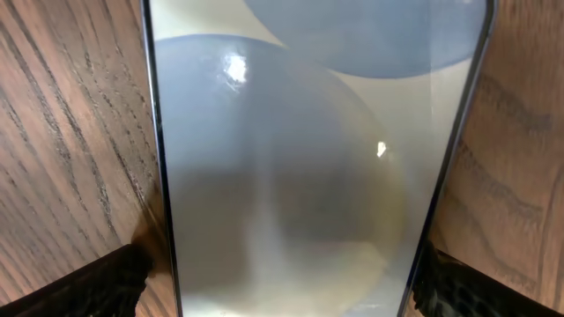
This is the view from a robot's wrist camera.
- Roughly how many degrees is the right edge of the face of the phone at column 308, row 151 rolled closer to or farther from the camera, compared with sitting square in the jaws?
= farther by 1 degree
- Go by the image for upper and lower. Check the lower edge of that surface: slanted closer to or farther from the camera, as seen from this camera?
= farther
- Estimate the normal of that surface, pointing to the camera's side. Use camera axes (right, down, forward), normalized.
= (0.01, 0.36, -0.93)
